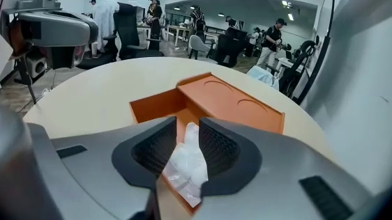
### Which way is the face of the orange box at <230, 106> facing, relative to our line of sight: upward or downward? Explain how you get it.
Normal (right, down, forward): [0.20, -0.64, -0.74]
Result: Upward

